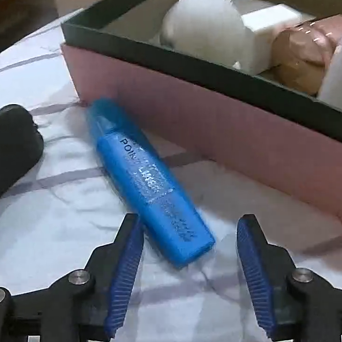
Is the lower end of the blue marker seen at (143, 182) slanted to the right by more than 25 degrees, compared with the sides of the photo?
yes
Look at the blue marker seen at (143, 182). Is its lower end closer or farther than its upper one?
closer
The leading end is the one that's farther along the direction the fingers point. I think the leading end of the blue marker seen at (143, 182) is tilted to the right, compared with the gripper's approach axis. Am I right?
no
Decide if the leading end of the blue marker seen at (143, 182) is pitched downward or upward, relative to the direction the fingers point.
upward
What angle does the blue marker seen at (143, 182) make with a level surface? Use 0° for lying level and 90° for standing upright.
3 degrees
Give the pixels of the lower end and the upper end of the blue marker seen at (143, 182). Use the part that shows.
(197, 259) and (92, 103)
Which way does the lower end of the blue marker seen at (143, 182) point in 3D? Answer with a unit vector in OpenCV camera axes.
[0.53, 0.71, -0.46]
